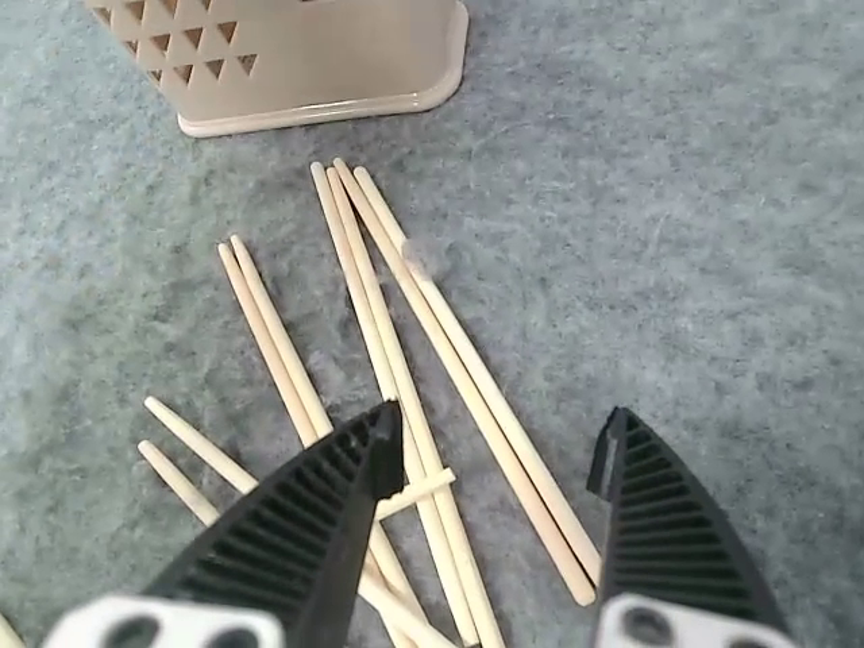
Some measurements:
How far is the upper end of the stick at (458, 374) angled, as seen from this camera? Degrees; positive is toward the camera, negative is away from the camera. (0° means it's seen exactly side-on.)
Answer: -31
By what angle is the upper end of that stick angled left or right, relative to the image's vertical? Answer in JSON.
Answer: {"direction": "left", "degrees": 30}
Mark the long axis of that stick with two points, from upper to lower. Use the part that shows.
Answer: (337, 161) and (589, 603)
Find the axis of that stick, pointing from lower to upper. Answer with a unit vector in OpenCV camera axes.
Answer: (-0.42, -0.74, 0.53)
